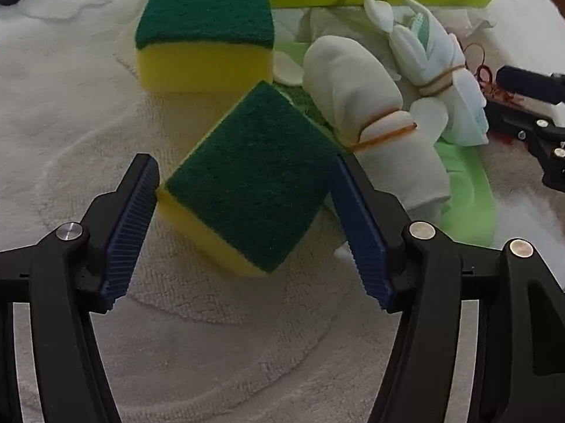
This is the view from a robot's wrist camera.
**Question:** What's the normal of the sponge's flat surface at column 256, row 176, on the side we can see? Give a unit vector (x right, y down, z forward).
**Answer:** x=0.25, y=-0.14, z=-0.96

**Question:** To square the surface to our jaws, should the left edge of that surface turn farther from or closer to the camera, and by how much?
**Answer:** Turn it 8° farther from the camera.

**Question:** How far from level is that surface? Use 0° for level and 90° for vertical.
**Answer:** 6°.

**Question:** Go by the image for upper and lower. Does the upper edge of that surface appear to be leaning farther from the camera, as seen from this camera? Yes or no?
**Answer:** Yes.

